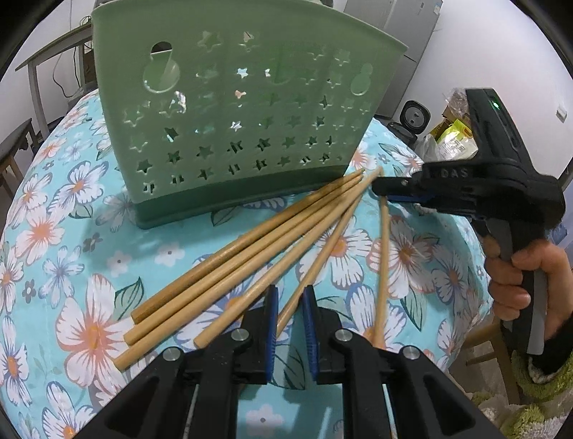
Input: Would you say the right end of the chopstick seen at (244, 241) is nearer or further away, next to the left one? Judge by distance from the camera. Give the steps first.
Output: Ends: right (362, 168); left (131, 319)
Axis, left to right (right, down, forward): [0.69, -0.45, 0.57]
Result: Further away
